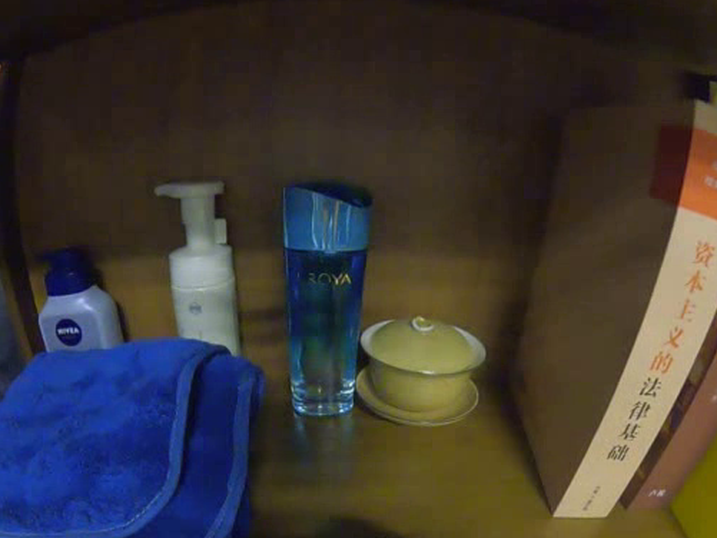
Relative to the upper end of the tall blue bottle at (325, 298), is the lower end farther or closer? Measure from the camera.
farther
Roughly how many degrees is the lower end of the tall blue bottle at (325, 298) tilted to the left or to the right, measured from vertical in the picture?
to the left by 3°
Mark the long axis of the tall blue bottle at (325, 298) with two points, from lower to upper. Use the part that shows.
(320, 415) and (333, 182)
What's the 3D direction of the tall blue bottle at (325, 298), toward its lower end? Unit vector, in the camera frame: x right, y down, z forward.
[-0.08, 0.93, 0.35]
